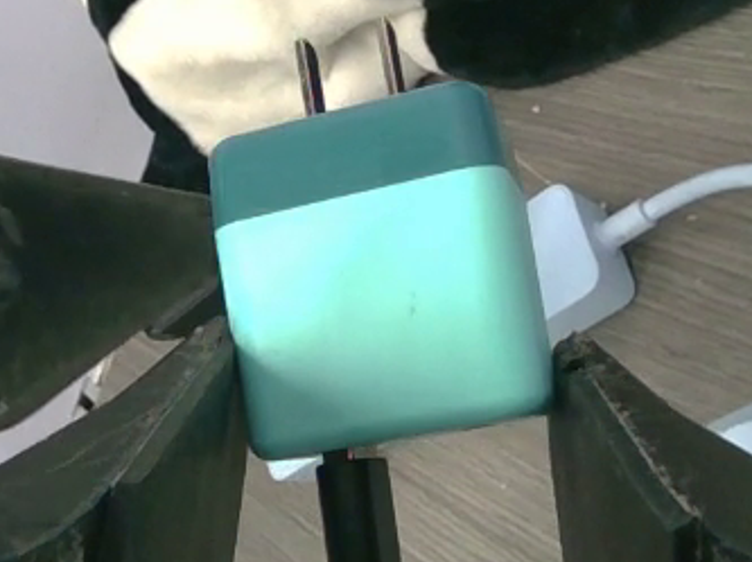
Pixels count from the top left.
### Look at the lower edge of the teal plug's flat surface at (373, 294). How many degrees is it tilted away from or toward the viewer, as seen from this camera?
toward the viewer by 4 degrees

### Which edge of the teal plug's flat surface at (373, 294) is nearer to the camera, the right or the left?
the right edge

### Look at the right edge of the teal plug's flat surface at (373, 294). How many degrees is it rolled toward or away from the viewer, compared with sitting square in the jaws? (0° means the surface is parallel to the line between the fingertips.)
toward the viewer by 11 degrees

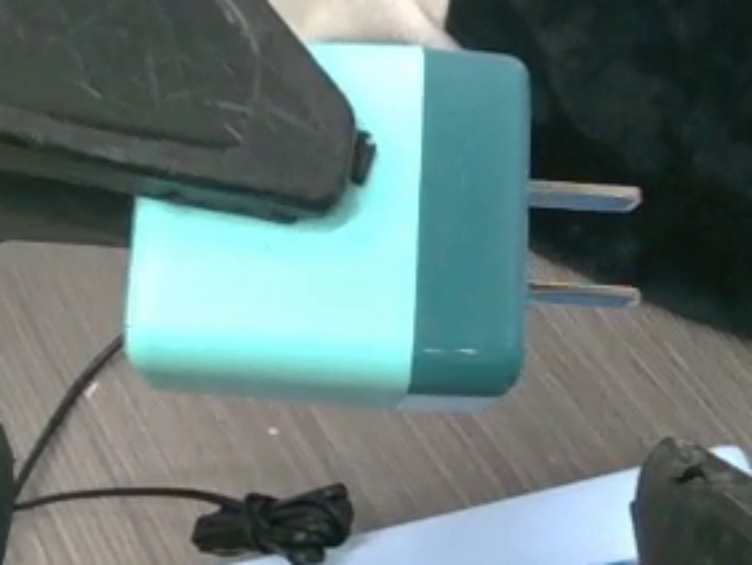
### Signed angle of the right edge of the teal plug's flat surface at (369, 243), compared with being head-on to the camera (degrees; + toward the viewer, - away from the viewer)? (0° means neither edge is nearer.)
-4

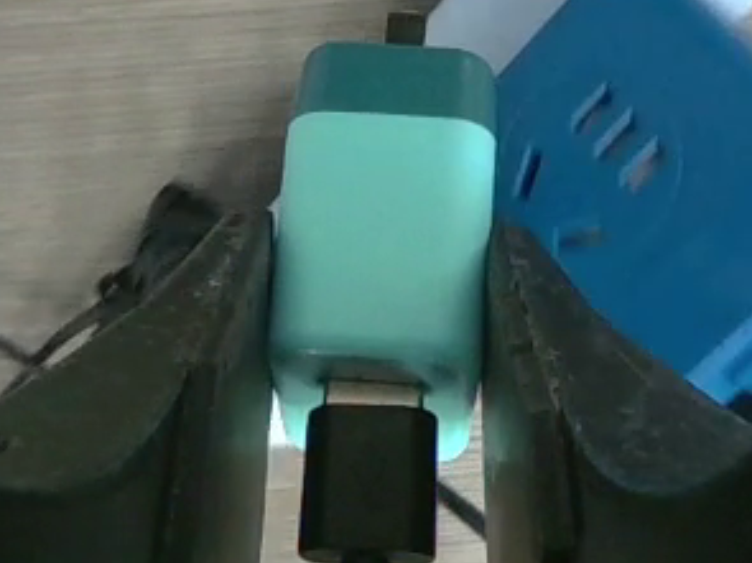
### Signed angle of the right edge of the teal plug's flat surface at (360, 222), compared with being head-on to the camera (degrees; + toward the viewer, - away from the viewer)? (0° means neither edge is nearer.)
3

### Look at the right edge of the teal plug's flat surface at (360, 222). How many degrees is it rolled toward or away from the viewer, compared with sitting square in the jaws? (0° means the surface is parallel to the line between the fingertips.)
toward the viewer by 2 degrees

